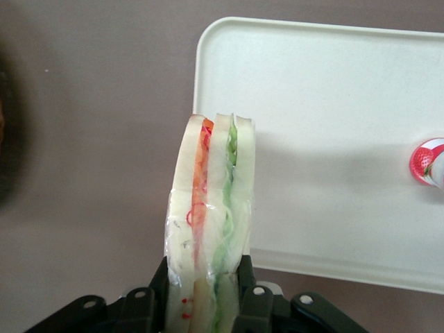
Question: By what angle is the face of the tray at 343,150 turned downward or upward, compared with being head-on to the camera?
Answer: Down by 11°

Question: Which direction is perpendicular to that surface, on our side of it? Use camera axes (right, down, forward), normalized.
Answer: (-0.10, 0.24, -0.97)

